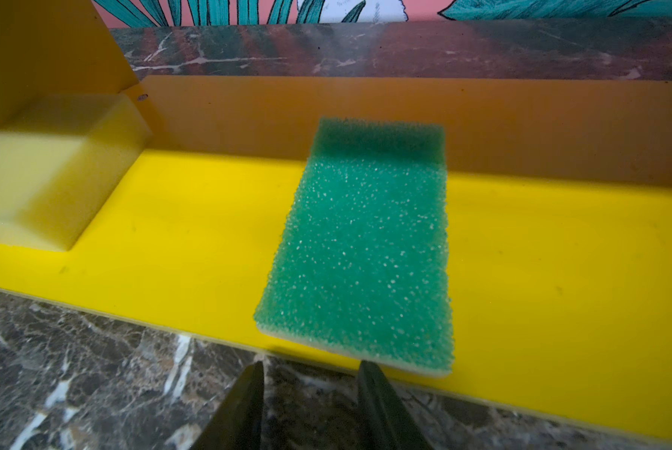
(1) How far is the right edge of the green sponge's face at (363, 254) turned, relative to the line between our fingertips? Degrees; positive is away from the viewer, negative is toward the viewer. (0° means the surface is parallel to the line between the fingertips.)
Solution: -7
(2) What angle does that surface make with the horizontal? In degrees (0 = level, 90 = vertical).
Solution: 1 deg.
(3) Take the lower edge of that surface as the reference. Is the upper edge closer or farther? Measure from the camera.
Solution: Farther.
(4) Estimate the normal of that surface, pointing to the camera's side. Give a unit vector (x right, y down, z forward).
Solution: [-0.02, -0.58, -0.81]
